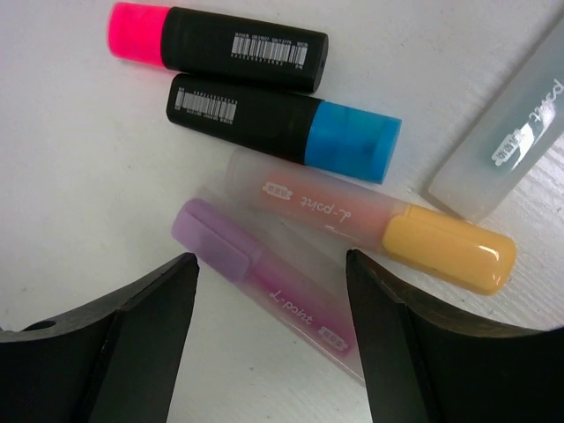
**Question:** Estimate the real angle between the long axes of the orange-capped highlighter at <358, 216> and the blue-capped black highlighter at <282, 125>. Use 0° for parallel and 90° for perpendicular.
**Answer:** 2 deg.

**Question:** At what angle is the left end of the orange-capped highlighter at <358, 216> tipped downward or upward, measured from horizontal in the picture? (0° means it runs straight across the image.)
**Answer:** Up by 21 deg.

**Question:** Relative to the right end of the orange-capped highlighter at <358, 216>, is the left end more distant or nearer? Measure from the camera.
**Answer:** More distant.

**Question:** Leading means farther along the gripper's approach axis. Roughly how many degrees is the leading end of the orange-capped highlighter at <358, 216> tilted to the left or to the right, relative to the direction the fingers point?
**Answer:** Left by 61 deg.

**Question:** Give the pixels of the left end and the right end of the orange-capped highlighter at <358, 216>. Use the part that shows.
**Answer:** <228, 167> and <509, 274>

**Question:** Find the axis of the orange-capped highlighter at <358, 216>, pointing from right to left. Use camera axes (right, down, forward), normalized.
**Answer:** x=-0.88, y=-0.35, z=0.33

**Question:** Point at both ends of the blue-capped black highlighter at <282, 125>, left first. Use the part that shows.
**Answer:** <168, 95> and <391, 154>

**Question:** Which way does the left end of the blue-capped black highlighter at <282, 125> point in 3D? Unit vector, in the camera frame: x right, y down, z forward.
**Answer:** x=-0.89, y=-0.32, z=0.32

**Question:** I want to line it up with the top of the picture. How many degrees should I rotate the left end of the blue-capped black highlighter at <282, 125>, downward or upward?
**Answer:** Turn it down by 15 deg.

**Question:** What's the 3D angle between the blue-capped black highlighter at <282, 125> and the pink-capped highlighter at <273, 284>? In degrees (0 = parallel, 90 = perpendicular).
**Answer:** 20 deg.

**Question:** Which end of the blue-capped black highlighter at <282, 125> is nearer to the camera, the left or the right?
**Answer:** Right.

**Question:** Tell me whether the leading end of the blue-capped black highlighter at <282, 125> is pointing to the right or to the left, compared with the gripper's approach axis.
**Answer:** Left.

